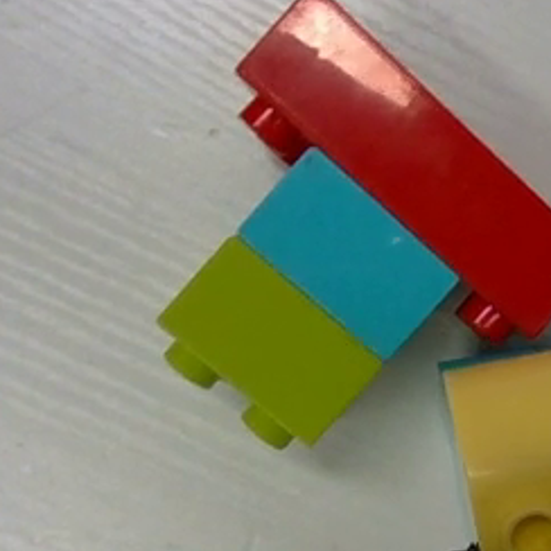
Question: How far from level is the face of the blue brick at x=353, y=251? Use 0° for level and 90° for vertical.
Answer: 0 degrees

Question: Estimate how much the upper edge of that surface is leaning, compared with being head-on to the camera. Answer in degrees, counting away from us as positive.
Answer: 4

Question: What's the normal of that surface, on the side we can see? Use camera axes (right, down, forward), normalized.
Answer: (-0.13, -0.05, -0.99)

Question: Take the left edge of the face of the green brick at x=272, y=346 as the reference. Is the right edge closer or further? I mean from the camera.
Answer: closer

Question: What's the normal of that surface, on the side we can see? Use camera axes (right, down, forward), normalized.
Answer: (-0.14, -0.02, -0.99)

